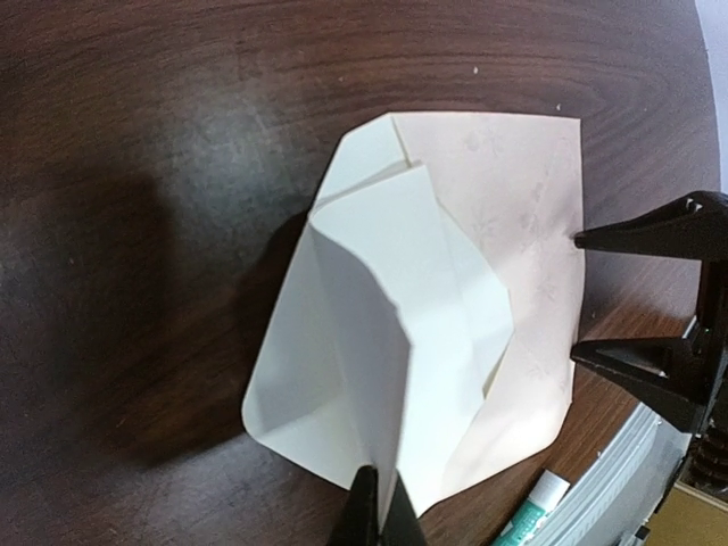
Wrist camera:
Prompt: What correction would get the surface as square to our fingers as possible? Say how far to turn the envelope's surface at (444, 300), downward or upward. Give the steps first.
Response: Normal (right, down, forward): (0.48, 0.15, -0.86)
Fingers: (0.03, -0.38, 0.92)
Result: turn it 12 degrees down

